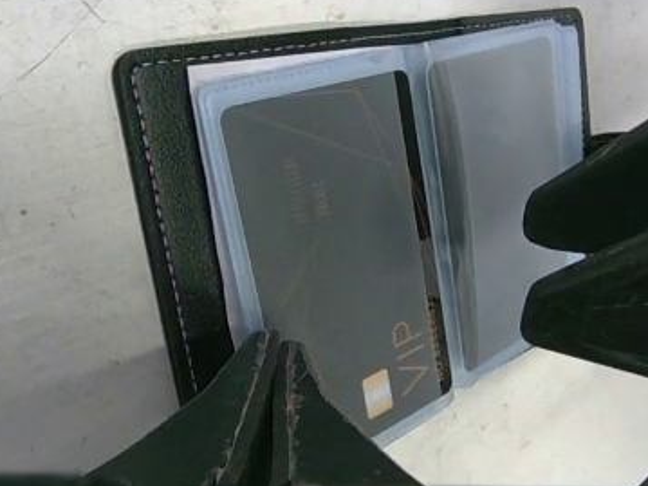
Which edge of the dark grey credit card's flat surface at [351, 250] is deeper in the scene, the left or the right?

Right

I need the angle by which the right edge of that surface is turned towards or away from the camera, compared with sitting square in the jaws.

Away by 37 degrees

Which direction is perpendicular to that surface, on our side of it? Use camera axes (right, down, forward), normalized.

[0.62, 0.07, -0.78]

